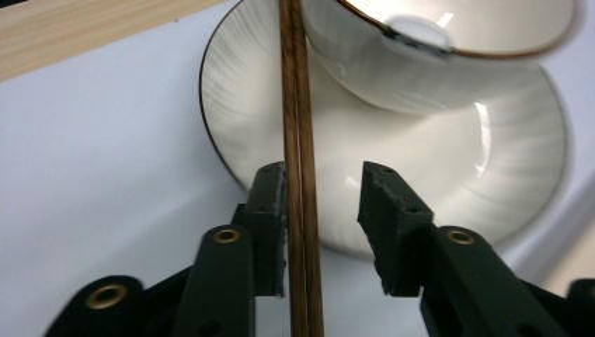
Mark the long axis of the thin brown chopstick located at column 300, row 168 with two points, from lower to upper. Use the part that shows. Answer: column 309, row 336 and column 290, row 0
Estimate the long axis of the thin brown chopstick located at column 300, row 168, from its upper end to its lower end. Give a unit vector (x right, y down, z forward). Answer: (0.05, 0.94, -0.34)
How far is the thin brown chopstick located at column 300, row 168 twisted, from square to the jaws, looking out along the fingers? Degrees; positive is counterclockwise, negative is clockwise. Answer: 4
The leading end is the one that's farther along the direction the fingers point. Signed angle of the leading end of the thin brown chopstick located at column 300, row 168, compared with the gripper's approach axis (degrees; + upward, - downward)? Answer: 53
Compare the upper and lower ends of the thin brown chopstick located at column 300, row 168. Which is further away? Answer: Upper
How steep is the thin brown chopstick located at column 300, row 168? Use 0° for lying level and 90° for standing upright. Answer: 6°
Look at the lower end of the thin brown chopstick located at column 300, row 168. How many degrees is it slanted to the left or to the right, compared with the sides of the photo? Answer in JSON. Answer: {"direction": "right", "degrees": 3}
